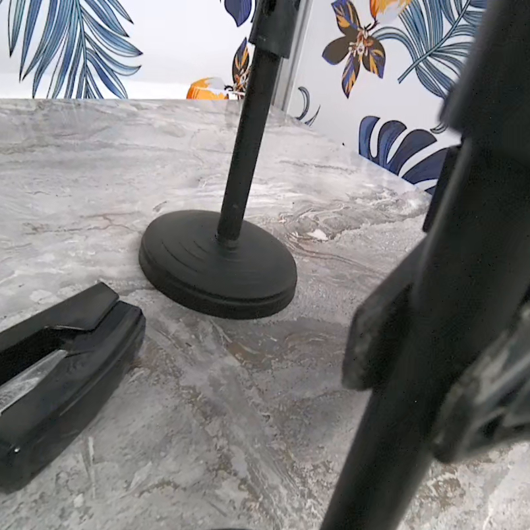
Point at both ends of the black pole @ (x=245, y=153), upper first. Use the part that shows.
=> (x=269, y=51) and (x=225, y=242)
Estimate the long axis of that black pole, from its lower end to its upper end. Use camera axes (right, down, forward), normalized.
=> x=0.28, y=-0.87, z=-0.41
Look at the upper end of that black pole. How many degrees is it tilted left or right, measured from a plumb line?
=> 2° right
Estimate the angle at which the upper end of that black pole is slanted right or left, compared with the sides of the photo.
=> 13° right
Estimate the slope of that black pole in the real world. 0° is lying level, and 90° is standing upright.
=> 86°
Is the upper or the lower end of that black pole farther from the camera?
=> the lower end
